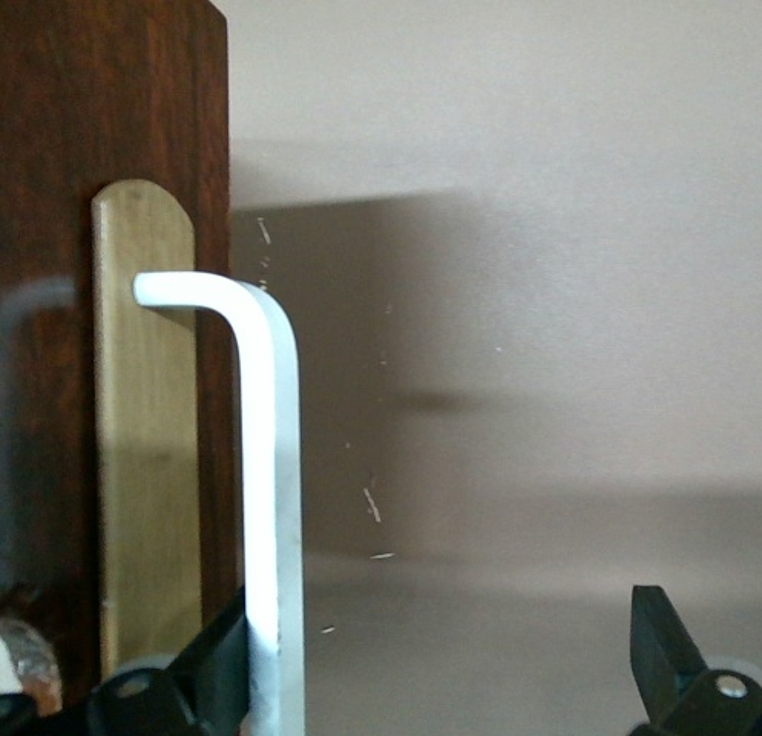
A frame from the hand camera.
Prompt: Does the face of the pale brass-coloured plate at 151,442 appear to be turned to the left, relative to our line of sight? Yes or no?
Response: no

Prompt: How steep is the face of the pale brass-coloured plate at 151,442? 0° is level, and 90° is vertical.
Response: 79 degrees

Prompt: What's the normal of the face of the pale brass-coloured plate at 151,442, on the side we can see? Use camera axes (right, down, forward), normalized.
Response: (0.83, -0.05, -0.55)

